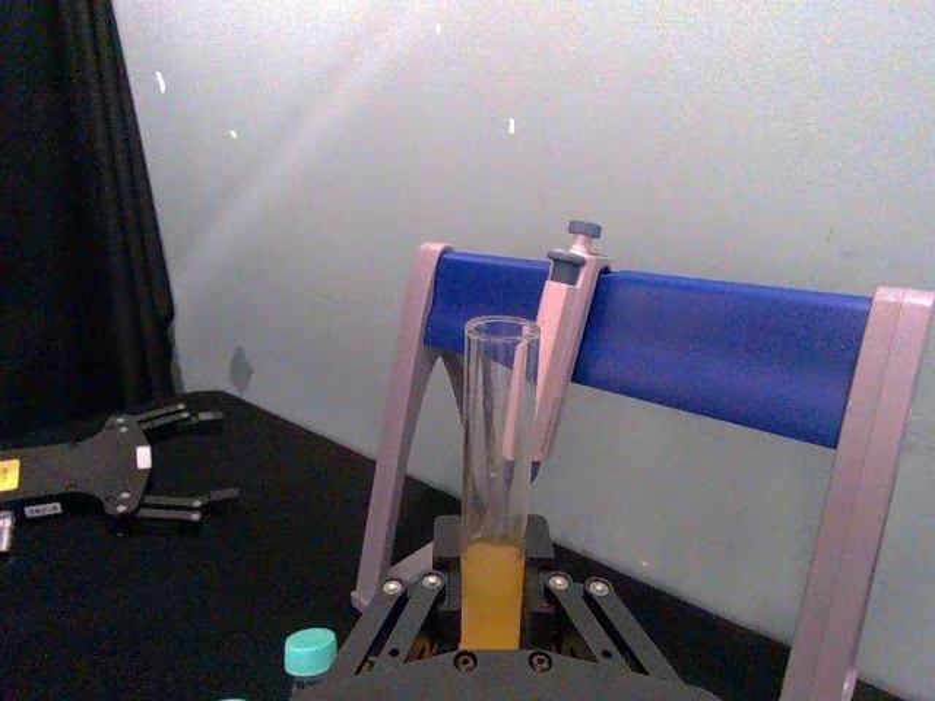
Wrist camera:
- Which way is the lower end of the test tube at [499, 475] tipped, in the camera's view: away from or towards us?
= away from us
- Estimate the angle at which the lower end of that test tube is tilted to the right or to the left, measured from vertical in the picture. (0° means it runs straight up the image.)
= to the left by 4°
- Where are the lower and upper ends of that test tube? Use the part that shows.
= [486, 650] and [511, 317]
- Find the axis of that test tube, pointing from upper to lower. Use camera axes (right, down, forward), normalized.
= (-0.04, 0.93, 0.35)
